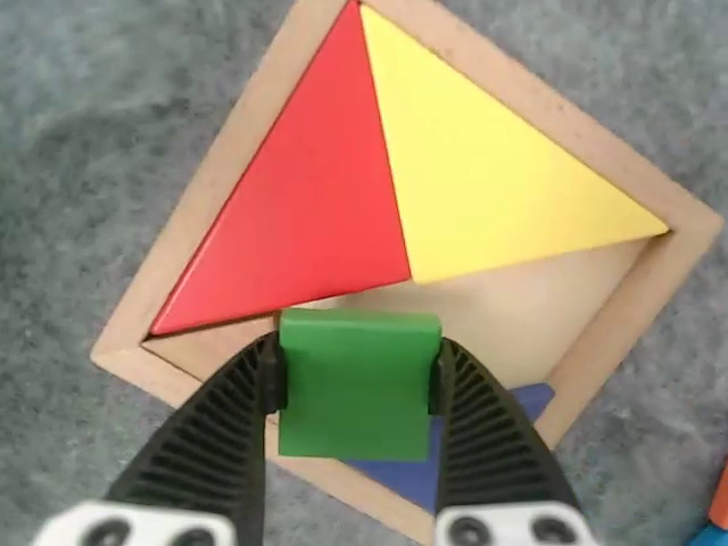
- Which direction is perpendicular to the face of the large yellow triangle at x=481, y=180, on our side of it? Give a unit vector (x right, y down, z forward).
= (0.05, 0.18, -0.98)
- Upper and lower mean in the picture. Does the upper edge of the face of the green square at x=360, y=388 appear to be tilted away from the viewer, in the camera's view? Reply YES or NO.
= NO
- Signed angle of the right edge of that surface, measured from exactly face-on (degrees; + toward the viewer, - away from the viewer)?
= 2
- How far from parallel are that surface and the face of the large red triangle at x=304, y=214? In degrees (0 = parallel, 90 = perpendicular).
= 5 degrees.
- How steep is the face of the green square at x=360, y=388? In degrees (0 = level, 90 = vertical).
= 5 degrees.
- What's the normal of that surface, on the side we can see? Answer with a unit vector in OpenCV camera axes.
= (-0.03, 0.23, -0.97)
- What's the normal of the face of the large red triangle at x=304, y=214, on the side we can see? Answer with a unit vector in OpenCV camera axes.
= (0.04, 0.17, -0.98)
